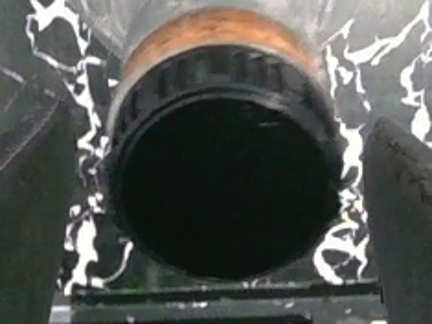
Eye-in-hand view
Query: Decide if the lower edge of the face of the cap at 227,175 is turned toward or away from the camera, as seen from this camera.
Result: Away.
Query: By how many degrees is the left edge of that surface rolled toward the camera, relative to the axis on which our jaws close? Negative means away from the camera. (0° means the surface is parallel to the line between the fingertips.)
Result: 0
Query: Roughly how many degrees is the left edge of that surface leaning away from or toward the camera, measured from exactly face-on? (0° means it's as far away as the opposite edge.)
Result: 0 degrees.
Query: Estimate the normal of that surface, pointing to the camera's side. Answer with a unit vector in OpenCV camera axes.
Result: (-0.01, 0.43, -0.90)
